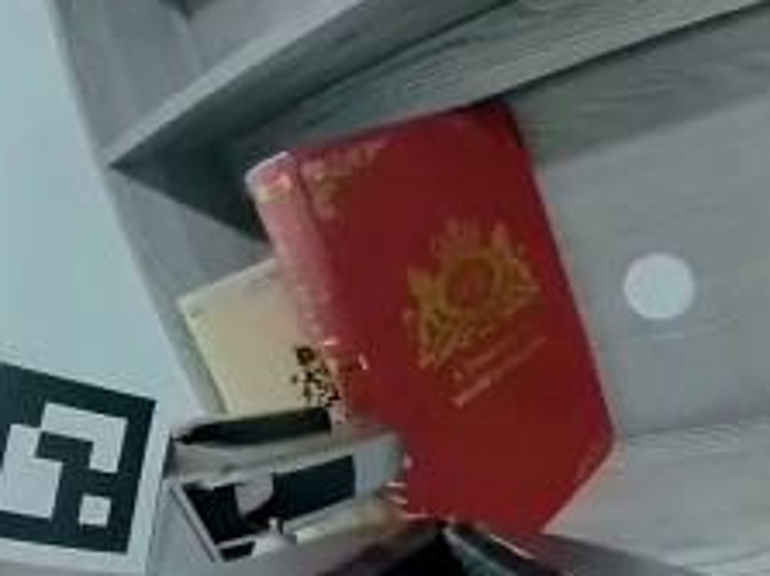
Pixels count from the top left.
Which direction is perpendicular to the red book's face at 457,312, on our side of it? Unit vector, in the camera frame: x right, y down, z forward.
x=0.55, y=-0.06, z=-0.84
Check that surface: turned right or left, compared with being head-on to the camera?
Right
